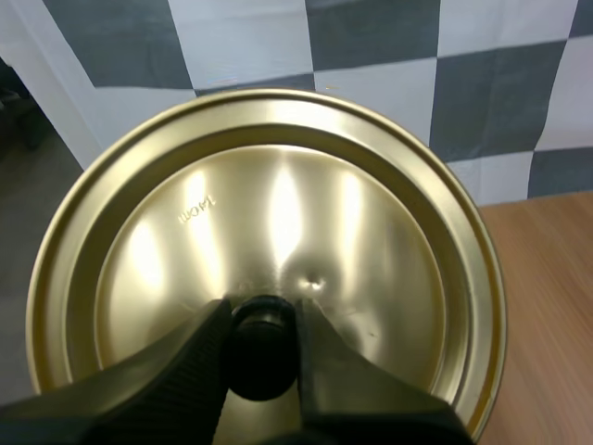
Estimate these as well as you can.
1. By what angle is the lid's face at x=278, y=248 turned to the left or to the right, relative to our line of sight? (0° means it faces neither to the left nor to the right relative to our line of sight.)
To the left by 3°
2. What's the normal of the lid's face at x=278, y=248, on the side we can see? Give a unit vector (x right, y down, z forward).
(-0.01, -0.04, -1.00)
